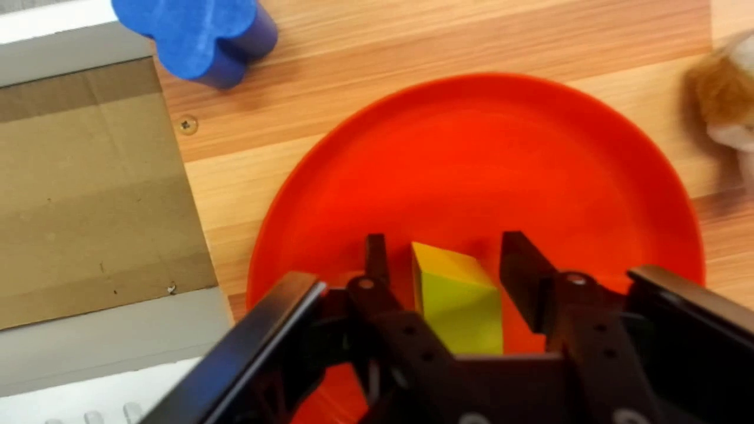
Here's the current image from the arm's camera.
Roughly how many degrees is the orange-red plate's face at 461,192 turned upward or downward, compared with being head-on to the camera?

11 deg downward

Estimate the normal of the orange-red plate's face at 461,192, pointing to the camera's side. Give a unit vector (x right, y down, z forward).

[0.01, 0.23, -0.97]

